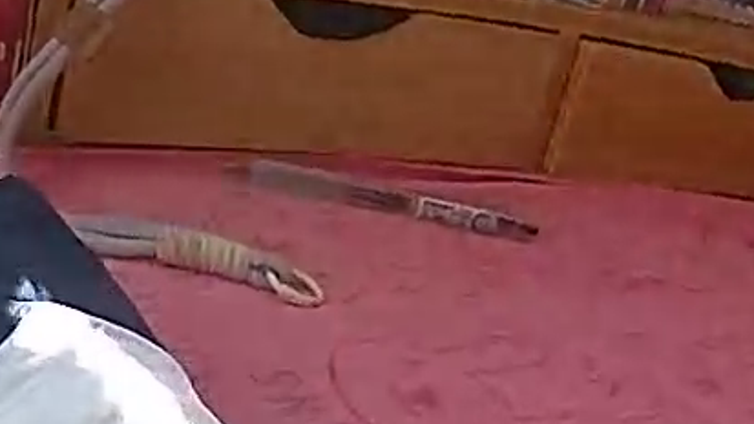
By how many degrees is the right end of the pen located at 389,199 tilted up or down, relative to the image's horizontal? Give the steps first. Ends: right 538,233; left 240,168
Result: down by 12 degrees
